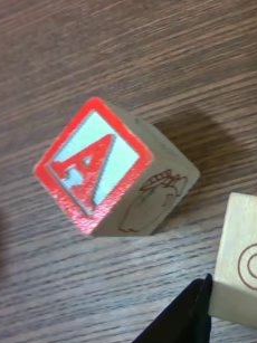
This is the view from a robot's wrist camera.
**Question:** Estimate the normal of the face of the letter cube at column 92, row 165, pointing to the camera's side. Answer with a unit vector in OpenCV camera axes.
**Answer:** x=-0.57, y=-0.13, z=-0.81

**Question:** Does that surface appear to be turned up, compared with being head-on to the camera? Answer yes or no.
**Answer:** yes

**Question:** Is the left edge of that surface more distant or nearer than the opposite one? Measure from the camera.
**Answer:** more distant

